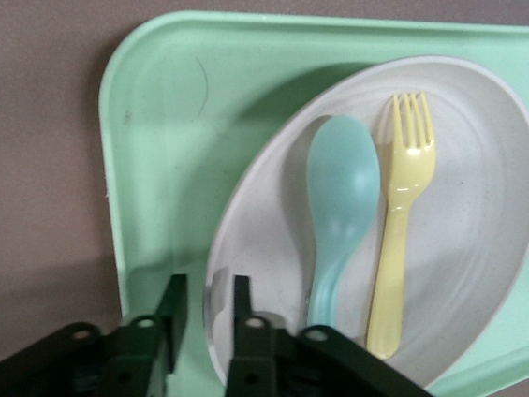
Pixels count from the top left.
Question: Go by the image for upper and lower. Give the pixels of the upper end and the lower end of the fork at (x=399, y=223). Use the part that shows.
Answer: (x=419, y=93) and (x=377, y=357)

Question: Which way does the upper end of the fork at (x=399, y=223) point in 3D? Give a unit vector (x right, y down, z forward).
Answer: x=-0.01, y=-0.89, z=-0.46

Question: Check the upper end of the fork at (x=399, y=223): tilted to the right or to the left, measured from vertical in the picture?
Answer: To the right

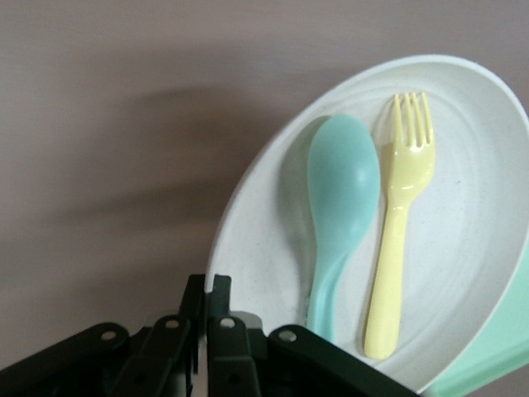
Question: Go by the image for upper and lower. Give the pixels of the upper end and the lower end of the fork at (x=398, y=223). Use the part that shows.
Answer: (x=420, y=92) and (x=374, y=359)

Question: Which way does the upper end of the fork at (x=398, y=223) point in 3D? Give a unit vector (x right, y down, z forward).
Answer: x=0.05, y=-0.94, z=-0.35

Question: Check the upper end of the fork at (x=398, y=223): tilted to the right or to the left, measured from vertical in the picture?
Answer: To the right

